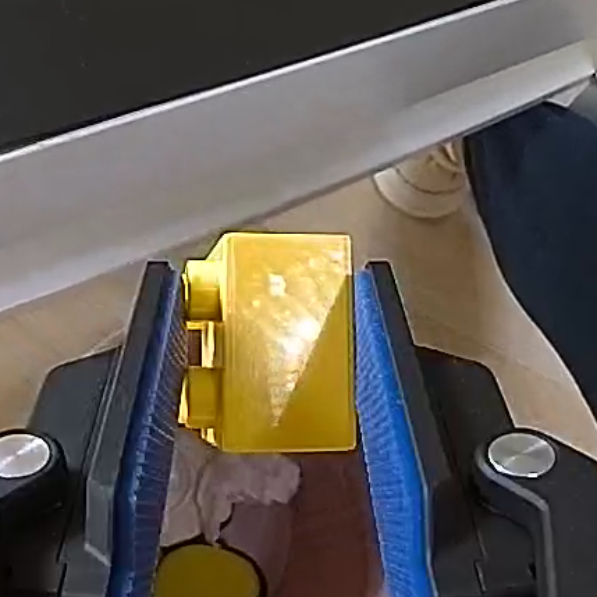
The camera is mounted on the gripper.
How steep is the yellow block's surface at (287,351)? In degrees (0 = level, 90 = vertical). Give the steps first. Normal (right, down, forward): [0.17, -0.06, -0.98]
Up: [0.26, -0.36, -0.90]
Result: 18°
